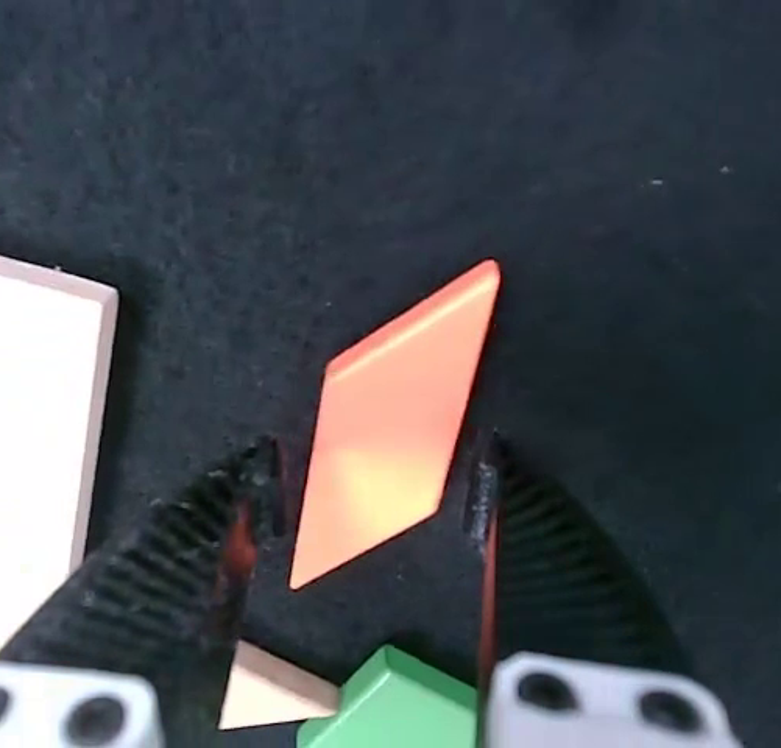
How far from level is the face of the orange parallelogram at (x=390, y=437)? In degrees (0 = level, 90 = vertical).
2 degrees
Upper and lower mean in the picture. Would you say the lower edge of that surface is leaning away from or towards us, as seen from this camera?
away
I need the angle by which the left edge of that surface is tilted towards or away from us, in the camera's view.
2 degrees towards
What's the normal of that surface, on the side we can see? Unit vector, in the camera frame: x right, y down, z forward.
(0.04, 0.44, -0.90)
